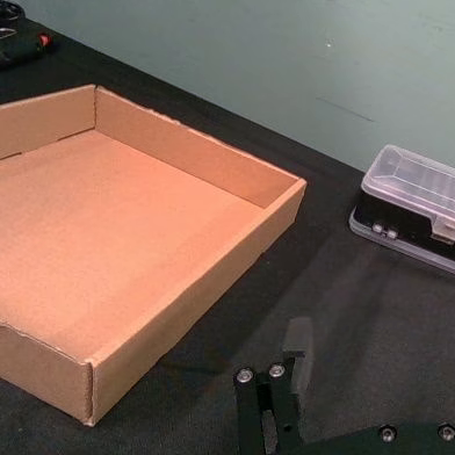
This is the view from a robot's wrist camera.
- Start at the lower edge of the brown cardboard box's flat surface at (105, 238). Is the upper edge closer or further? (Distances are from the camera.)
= Further
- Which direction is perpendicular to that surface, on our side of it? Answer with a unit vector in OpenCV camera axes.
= x=0.15, y=-0.78, z=-0.60
